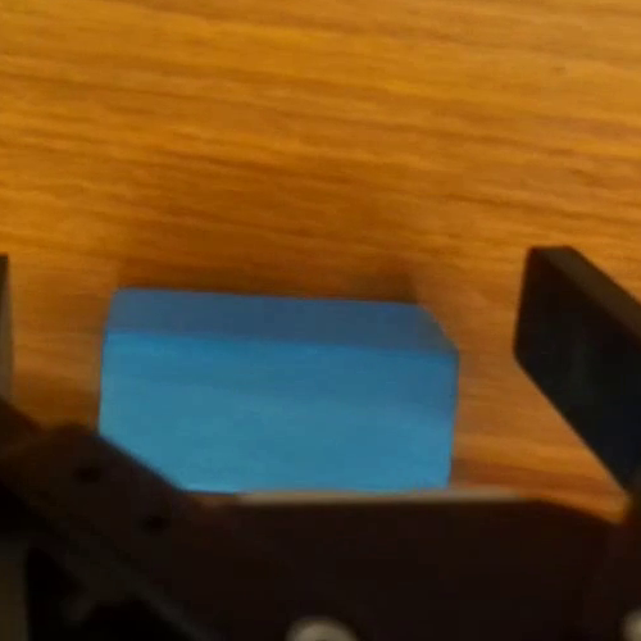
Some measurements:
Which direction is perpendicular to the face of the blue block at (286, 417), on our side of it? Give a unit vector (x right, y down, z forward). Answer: [0.08, 0.22, -0.97]
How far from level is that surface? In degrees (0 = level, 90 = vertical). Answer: 7°
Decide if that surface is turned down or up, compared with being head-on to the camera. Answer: down
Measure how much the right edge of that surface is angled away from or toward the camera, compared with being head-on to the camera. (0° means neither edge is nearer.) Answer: away from the camera by 3°
